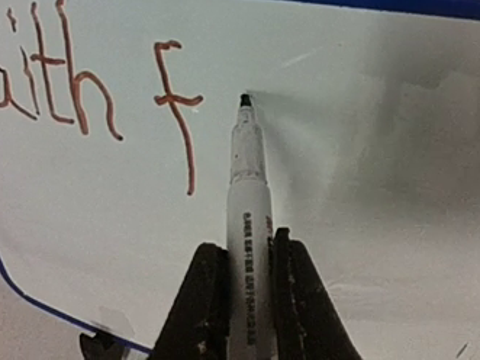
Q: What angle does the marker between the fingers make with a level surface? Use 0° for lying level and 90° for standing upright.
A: 32°
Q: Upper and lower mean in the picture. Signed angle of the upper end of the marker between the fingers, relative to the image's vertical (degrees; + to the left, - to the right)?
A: 1
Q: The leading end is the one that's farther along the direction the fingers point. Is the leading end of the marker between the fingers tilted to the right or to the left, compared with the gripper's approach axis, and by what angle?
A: 0°
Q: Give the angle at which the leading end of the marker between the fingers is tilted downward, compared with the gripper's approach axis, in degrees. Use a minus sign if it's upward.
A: 7
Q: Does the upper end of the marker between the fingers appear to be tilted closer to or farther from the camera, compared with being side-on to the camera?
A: farther from the camera
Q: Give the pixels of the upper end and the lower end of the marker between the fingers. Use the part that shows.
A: (247, 95) and (252, 359)
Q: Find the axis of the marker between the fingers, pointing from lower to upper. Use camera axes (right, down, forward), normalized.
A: [0.00, -0.62, 0.79]
